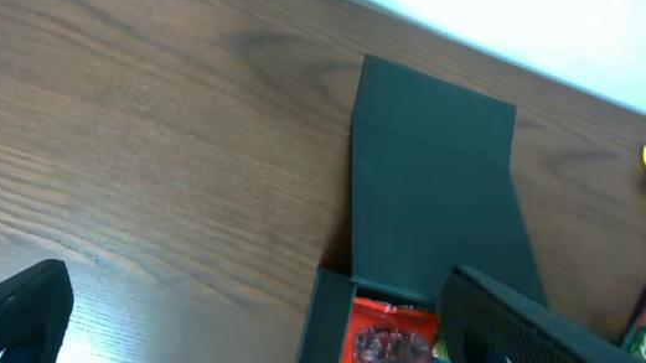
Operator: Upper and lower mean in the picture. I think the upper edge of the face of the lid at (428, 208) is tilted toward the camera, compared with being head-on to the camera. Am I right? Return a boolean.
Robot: False
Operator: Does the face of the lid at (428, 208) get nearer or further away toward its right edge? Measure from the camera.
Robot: Further away
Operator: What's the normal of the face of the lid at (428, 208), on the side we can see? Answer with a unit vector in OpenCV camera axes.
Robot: (0.42, -0.49, -0.77)
